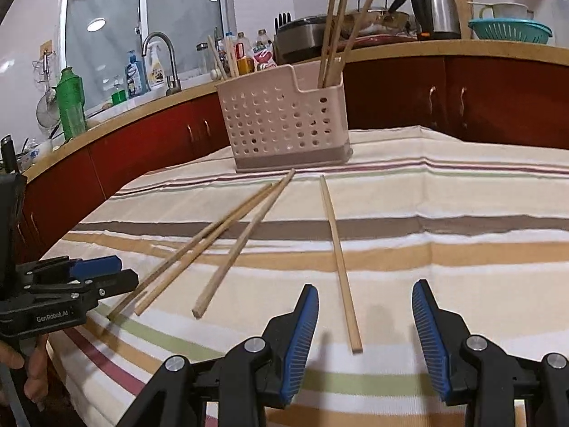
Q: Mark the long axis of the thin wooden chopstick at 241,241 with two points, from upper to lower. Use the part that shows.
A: 294,169 and 194,316
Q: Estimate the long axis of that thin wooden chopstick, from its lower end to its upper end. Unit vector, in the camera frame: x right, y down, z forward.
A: [0.32, -0.52, 0.79]
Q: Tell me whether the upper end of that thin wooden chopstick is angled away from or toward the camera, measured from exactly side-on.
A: Away
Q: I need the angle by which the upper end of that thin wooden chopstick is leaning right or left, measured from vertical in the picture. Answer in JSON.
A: {"direction": "right", "degrees": 34}
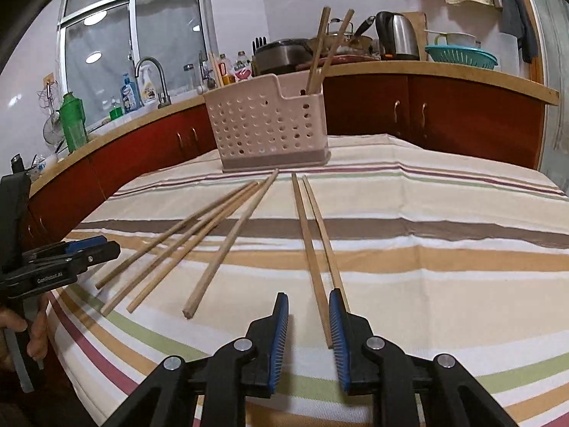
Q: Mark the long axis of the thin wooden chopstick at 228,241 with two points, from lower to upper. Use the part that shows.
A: 184,317 and 278,169
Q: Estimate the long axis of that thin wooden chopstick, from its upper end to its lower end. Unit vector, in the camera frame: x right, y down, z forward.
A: [-0.25, 0.54, -0.80]
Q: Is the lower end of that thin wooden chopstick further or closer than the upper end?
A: Closer
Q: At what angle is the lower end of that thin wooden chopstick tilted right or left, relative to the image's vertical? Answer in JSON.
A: {"direction": "left", "degrees": 32}
